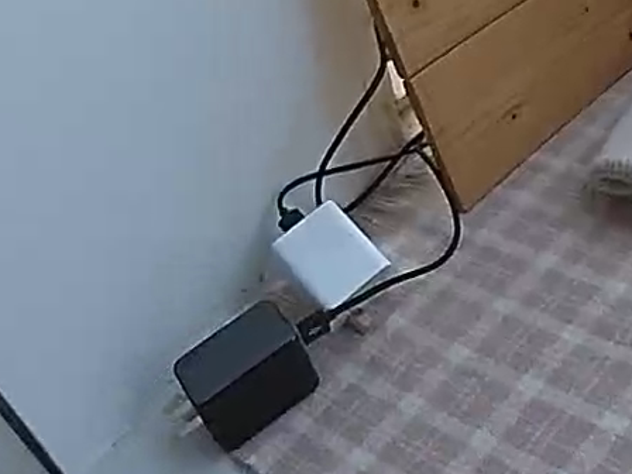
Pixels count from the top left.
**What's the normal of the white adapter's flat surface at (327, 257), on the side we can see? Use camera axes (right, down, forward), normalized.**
[-0.30, -0.72, -0.63]

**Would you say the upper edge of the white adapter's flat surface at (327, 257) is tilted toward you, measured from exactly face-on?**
No.

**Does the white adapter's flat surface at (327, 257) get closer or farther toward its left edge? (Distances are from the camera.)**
Farther.

